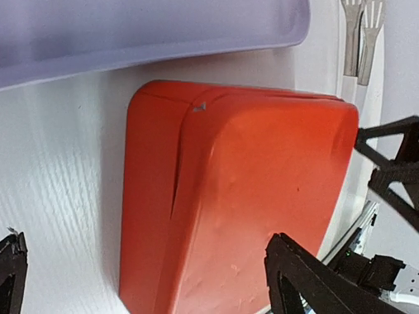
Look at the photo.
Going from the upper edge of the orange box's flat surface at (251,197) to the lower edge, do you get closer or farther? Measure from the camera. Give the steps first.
Normal (right, down, forward): [0.65, 0.30, -0.70]
Result: Farther.
